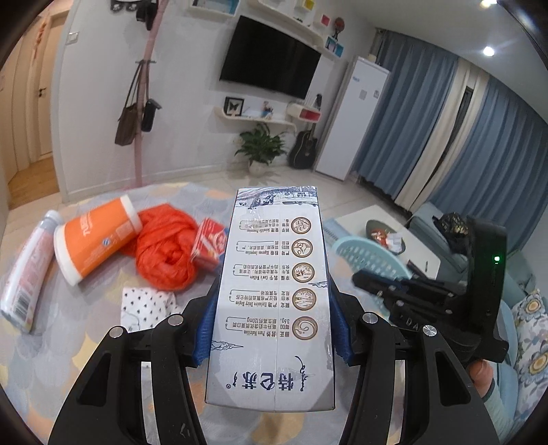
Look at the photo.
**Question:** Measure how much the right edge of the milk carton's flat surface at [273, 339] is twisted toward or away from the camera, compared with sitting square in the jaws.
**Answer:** Toward by 3 deg.

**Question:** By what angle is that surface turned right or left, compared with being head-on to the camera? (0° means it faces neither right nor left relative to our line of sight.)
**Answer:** Left by 3 deg.

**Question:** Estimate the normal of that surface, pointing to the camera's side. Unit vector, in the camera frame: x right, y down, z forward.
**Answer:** x=-0.04, y=-0.59, z=-0.81

